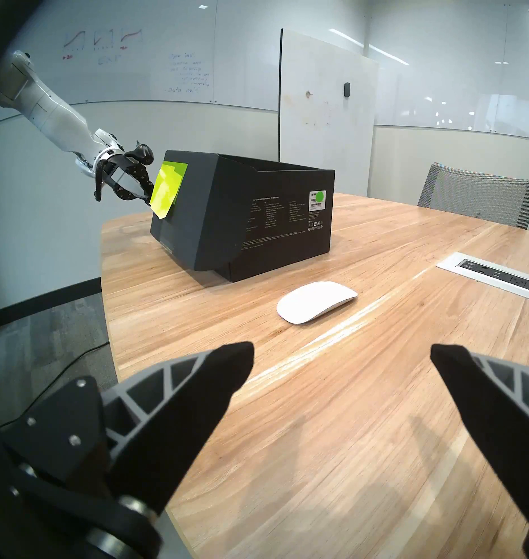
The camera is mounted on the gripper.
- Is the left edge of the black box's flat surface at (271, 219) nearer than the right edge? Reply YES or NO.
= YES
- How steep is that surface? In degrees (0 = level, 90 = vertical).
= 89 degrees
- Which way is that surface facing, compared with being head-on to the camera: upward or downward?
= Downward
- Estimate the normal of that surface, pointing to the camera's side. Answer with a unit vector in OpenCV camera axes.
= [0.56, 0.32, -0.76]
